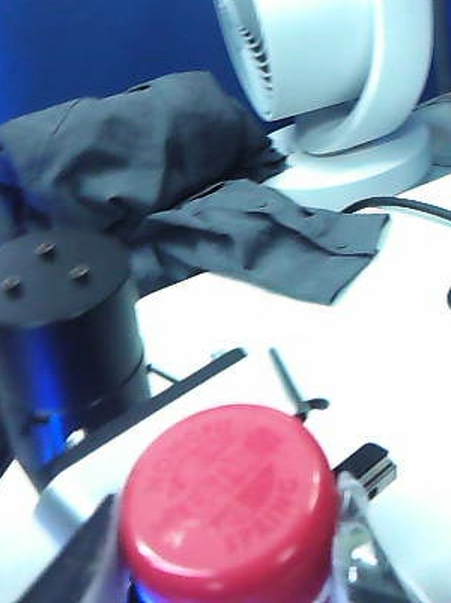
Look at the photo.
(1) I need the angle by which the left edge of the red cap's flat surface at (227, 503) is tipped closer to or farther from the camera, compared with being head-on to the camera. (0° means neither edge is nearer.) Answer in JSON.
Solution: {"direction": "farther", "degrees": 8}
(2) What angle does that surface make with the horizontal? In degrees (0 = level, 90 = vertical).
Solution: 9°
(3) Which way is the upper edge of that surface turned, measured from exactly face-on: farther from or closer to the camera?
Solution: Farther
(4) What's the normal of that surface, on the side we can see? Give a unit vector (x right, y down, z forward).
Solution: x=-0.10, y=-0.79, z=-0.61
